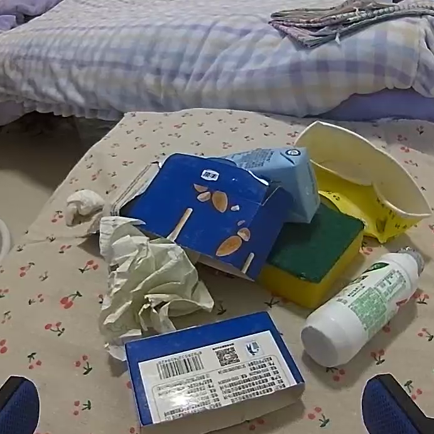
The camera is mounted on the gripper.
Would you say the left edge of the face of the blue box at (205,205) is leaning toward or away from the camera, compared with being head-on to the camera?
away from the camera
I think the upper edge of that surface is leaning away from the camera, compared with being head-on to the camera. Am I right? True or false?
true
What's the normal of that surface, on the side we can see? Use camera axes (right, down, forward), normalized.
[-0.24, -0.52, -0.82]
